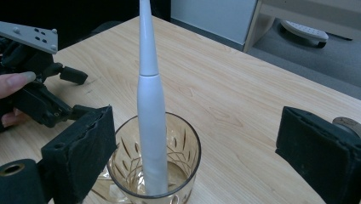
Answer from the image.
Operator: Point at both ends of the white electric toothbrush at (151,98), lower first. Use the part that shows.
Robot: (156,195) and (145,0)
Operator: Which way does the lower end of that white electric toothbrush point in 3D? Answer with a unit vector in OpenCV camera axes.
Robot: x=0.00, y=0.94, z=0.35
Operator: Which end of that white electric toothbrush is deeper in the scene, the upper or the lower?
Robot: Lower
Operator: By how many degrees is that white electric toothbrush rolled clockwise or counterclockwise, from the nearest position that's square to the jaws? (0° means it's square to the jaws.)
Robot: 0°
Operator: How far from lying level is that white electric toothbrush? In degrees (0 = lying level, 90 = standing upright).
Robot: 61°
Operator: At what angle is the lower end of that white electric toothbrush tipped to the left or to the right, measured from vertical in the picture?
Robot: Right by 3°
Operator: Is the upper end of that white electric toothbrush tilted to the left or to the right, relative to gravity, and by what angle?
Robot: Right by 6°
